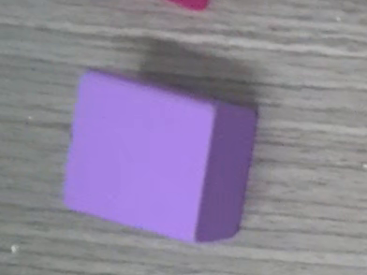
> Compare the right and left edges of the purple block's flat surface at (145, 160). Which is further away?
the left edge
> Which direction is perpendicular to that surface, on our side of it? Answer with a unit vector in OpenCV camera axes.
(-0.60, -0.02, -0.80)
